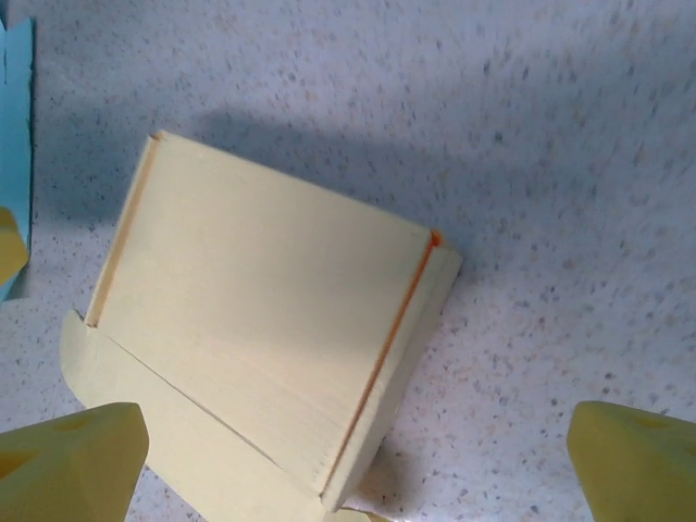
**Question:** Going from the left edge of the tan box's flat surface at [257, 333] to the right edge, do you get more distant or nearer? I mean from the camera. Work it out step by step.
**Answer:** Normal (right, down, forward): (-0.43, -0.10, -0.90)
Result: nearer

